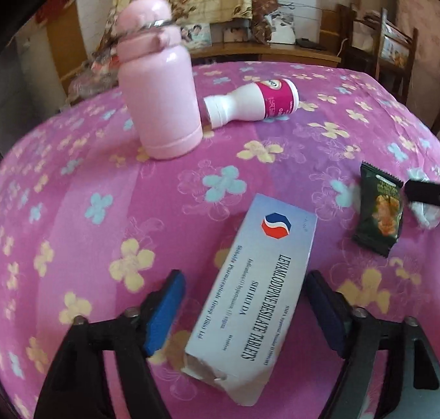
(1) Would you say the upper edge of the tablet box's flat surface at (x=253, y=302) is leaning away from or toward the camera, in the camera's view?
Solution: away
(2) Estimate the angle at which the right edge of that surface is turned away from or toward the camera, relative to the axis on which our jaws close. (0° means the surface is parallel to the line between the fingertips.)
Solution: 0°
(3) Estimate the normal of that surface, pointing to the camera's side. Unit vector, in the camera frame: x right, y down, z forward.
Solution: x=-0.08, y=-0.57, z=-0.81
